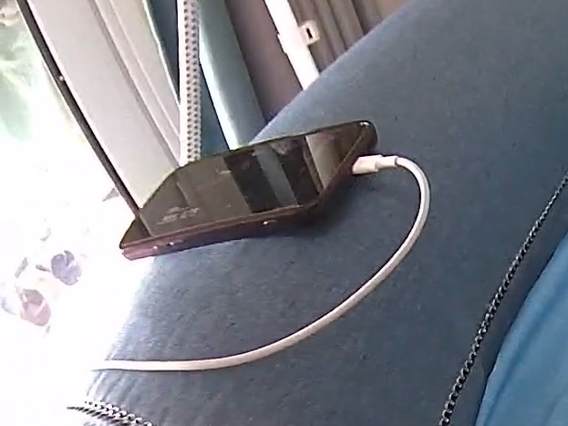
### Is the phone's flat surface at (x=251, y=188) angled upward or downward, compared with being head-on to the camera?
upward

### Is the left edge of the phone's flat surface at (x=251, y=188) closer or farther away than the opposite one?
farther away

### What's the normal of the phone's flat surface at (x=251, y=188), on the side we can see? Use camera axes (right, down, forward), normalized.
[-0.46, -0.74, -0.48]

